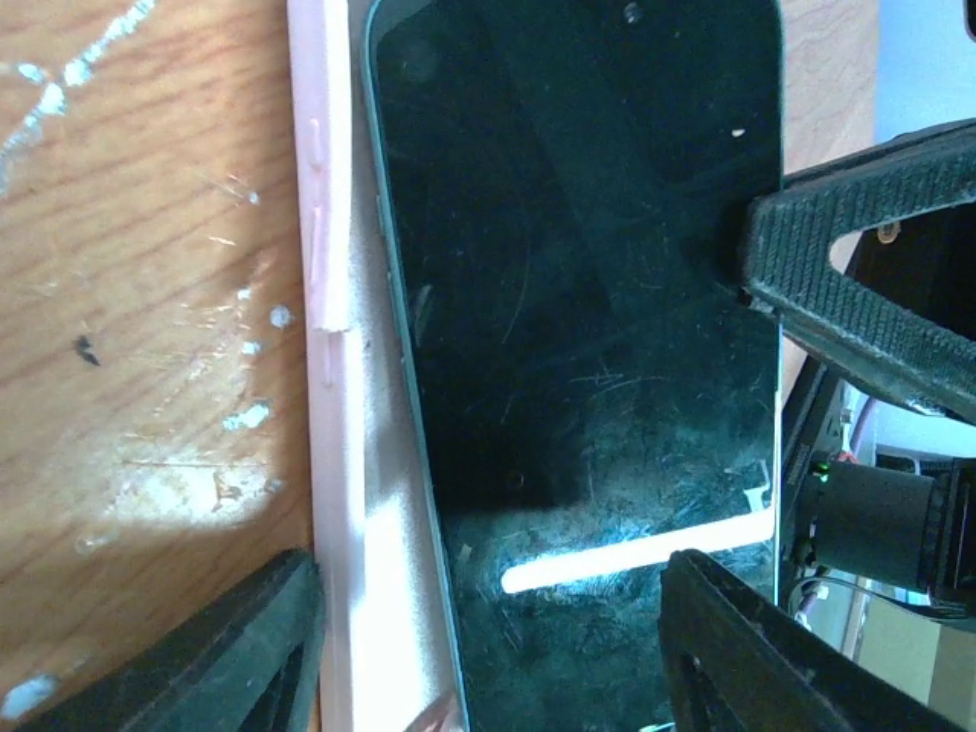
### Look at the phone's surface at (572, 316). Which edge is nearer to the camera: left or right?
The left edge.

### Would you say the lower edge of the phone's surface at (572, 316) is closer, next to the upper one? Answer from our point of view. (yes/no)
No.

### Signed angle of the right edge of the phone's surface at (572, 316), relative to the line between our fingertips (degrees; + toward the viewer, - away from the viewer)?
-8

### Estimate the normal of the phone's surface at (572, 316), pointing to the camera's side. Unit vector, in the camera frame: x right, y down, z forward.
(0.13, 0.26, -0.96)

